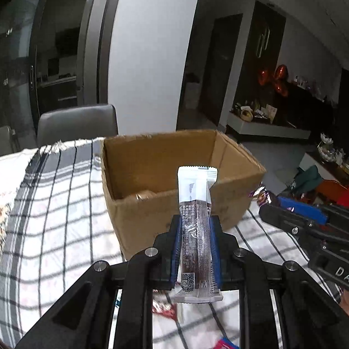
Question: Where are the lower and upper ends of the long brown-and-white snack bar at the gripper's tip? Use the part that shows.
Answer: 199,303 and 194,165

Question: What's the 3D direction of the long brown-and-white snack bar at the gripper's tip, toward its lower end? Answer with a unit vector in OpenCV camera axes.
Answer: x=-0.04, y=0.83, z=-0.56

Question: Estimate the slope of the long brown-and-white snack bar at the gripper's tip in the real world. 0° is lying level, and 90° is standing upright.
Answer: 18 degrees

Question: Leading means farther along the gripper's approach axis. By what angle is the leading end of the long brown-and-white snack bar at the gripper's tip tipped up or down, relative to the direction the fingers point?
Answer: 42 degrees up

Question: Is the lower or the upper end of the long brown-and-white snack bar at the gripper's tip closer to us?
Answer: the lower end

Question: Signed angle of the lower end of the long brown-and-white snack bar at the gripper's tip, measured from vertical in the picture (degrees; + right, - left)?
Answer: 2

